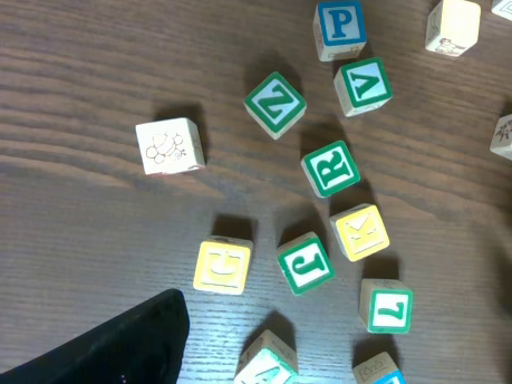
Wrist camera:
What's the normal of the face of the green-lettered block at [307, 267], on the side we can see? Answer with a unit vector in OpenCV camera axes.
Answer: [-0.07, 0.01, -1.00]
